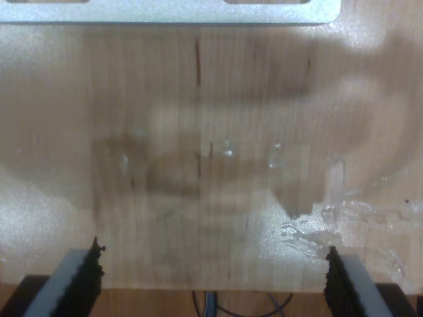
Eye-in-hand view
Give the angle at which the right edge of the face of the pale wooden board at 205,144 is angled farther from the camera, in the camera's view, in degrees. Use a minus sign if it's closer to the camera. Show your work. Normal (right, down, forward): x=-0.01, y=0.27, z=-0.96
Result: -2
